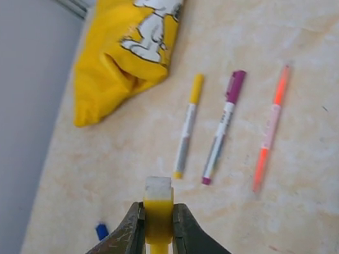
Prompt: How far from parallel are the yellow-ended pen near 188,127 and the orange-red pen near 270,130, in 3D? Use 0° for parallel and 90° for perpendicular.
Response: 6 degrees.

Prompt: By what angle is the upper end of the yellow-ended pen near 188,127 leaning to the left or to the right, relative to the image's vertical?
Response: Right by 12 degrees.

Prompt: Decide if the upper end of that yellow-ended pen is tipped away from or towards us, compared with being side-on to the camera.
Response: Away.

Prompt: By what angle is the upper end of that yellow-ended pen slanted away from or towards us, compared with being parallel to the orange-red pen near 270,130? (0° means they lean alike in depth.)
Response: Away by 4 degrees.

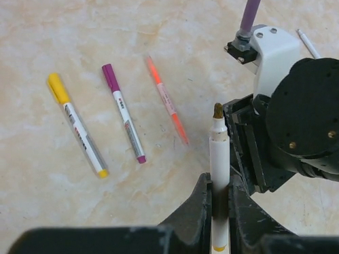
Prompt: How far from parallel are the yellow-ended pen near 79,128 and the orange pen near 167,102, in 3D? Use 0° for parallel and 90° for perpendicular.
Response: 5 degrees.

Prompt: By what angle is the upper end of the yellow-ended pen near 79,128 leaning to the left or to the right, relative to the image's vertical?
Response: Left by 28 degrees.

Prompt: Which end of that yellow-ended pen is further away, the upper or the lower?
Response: Upper.

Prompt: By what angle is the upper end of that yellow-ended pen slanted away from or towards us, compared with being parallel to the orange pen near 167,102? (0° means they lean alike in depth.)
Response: Away by 1 degree.

